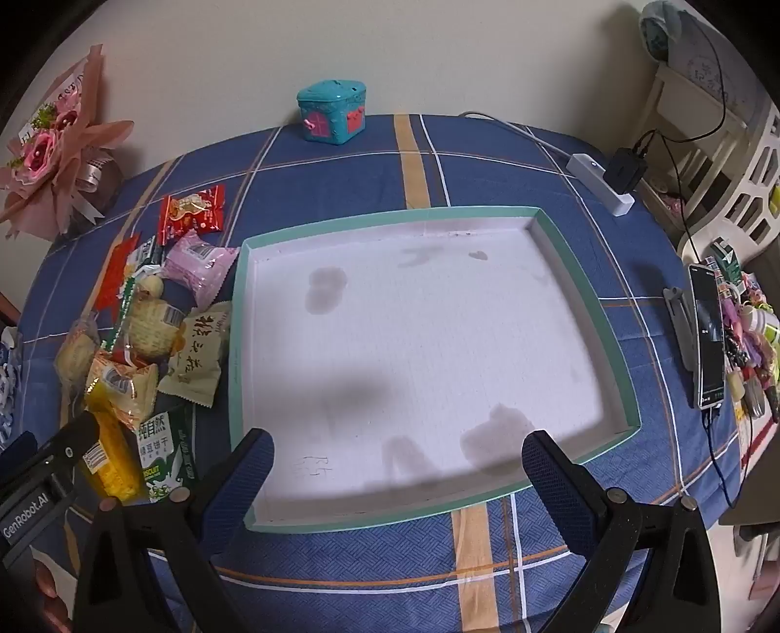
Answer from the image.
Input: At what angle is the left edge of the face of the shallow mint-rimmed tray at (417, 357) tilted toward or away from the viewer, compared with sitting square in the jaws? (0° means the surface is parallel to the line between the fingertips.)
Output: 1° toward the viewer
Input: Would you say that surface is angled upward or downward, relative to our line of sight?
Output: Upward
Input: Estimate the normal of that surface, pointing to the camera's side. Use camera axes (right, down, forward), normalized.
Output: (0.01, -0.48, -0.88)
